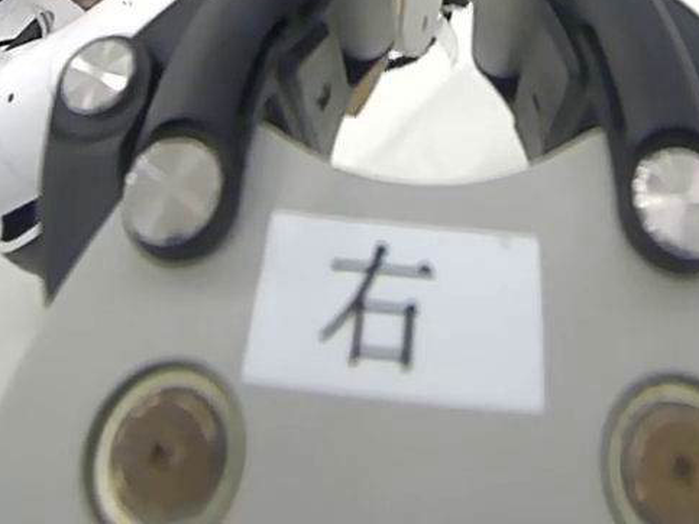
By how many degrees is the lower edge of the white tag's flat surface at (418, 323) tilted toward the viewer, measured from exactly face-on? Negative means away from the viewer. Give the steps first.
Normal (right, down, forward): (-0.06, -0.20, -0.98)
Result: 8
